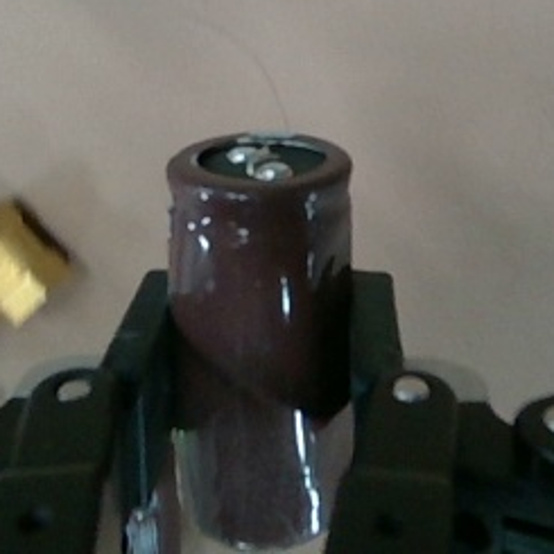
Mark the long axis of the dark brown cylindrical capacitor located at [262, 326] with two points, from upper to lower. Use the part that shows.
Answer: [258, 134] and [267, 546]
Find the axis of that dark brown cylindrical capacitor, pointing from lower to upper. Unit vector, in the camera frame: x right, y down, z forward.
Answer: (-0.02, -0.92, -0.40)
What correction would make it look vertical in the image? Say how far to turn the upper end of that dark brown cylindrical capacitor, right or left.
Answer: turn it right by 1°
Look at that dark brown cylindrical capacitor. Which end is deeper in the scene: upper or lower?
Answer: lower
